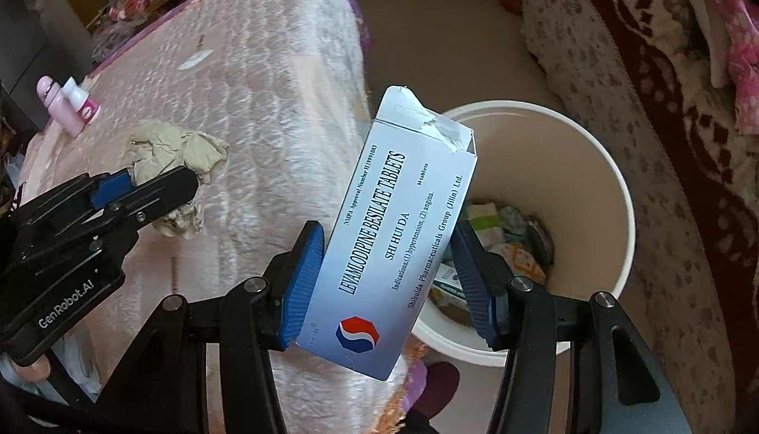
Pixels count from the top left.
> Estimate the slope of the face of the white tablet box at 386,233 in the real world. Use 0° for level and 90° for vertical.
25 deg.
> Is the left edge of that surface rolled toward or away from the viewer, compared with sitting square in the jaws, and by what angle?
2 deg away.
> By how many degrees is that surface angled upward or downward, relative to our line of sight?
6 deg down.
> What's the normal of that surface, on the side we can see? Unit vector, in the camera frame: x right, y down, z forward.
x=-0.05, y=0.05, z=-1.00
